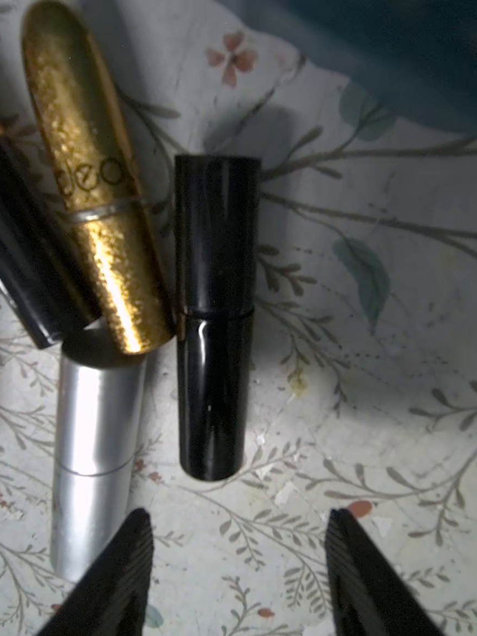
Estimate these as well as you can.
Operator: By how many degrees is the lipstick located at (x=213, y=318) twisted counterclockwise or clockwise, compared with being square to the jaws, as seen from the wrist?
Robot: Clockwise by 3°.
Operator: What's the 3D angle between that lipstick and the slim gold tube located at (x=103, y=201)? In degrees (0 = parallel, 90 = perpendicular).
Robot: 15°.
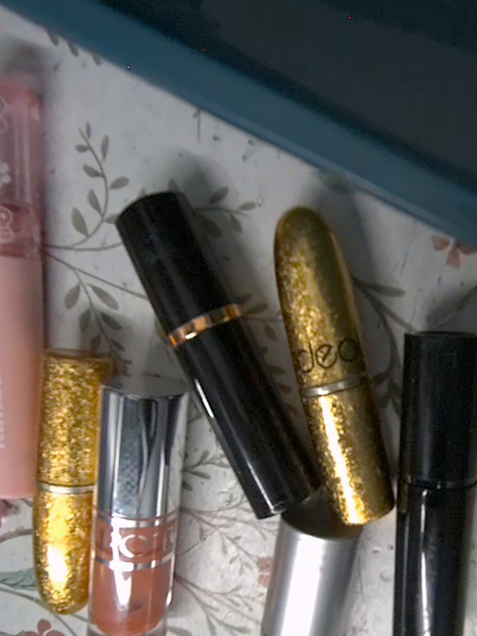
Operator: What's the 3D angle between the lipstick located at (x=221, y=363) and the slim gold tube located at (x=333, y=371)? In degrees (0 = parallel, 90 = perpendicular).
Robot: 14°.
